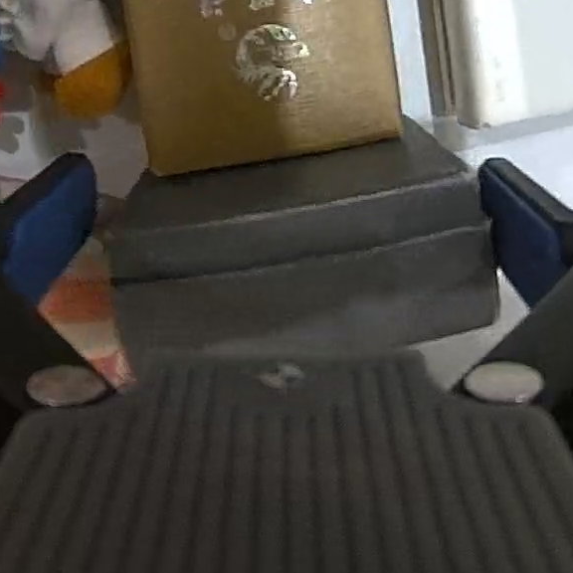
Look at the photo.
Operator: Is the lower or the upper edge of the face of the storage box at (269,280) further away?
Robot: Lower.
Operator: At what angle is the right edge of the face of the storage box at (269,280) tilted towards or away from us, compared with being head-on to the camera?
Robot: Away by 3 degrees.
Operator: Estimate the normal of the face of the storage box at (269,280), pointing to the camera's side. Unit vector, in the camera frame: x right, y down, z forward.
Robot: (0.08, 0.18, -0.98)
